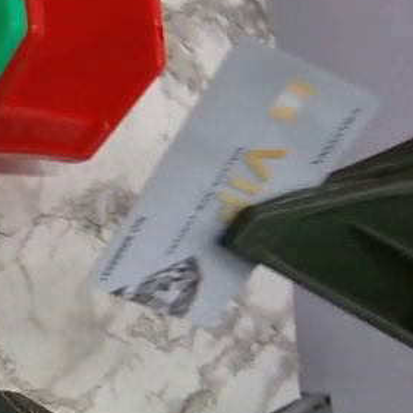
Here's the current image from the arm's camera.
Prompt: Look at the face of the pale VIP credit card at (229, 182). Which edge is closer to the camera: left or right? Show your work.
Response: Normal (right, down, forward): (0.47, 0.34, -0.81)
Result: The left edge

